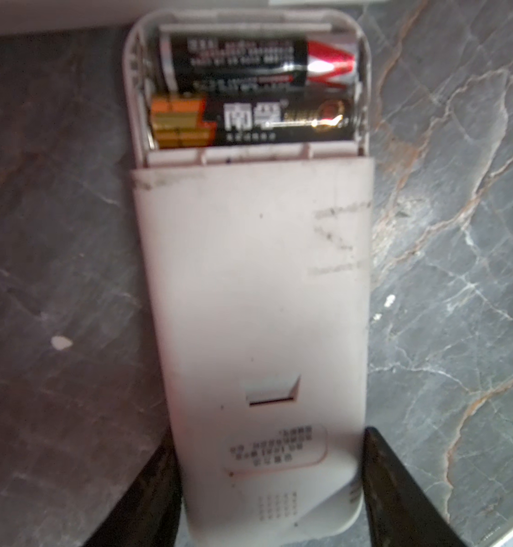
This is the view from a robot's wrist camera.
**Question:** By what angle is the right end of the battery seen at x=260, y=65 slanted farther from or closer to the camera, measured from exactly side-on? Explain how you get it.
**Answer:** Ends: right x=359, y=63; left x=161, y=67
Axis, left to right (right, down, forward): [1.00, -0.08, 0.05]
Result: 6° farther.

